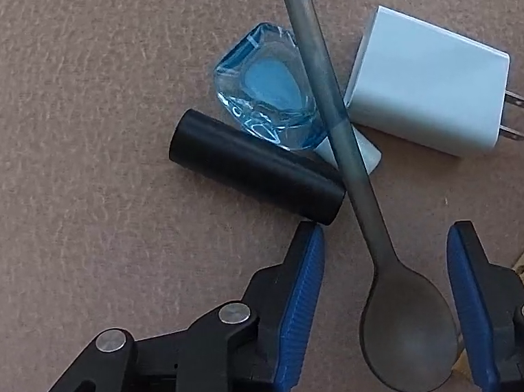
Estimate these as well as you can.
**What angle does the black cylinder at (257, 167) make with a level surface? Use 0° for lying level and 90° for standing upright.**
1 degree

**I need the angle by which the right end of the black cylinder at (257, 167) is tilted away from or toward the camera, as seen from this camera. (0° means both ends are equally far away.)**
2 degrees toward

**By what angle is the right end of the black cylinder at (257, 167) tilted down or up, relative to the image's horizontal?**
22 degrees down

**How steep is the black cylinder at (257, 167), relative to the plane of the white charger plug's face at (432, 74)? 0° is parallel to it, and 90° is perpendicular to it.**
3 degrees

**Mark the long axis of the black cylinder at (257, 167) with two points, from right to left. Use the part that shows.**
(343, 200) and (174, 132)

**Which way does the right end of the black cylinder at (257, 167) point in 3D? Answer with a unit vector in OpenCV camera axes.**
[0.94, 0.35, 0.00]

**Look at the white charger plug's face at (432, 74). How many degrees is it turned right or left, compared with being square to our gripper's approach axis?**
16 degrees right

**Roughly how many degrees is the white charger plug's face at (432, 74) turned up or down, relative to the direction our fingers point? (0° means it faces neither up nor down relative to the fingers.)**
27 degrees up

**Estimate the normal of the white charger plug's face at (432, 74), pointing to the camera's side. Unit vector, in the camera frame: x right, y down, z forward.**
[-0.04, -0.03, -1.00]

